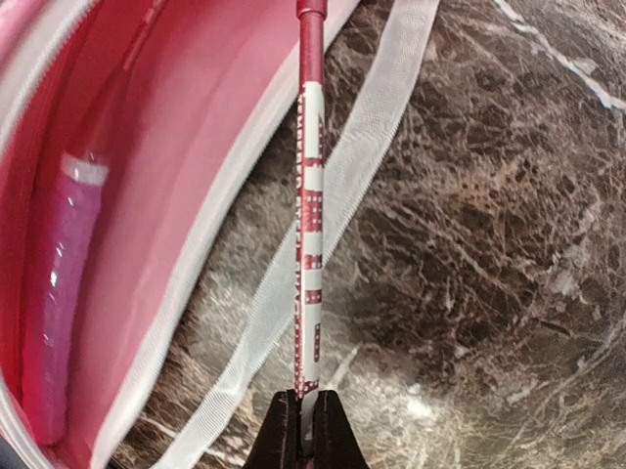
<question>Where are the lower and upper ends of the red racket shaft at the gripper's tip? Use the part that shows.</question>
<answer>(305, 454) and (313, 0)</answer>
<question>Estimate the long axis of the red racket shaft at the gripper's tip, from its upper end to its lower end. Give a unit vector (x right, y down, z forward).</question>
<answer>[-0.02, 0.99, 0.10]</answer>
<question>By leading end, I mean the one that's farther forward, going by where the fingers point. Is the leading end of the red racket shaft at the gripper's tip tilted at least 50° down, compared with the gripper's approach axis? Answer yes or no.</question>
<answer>no</answer>
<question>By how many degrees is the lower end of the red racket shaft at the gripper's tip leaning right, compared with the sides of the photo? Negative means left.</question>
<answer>-1</answer>
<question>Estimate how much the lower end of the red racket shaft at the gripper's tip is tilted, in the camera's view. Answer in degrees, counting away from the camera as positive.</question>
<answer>8</answer>
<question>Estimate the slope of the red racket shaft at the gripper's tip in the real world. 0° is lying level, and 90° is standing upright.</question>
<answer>3°</answer>
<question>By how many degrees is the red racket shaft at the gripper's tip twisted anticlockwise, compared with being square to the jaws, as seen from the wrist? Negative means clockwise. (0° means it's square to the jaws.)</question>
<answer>-1</answer>
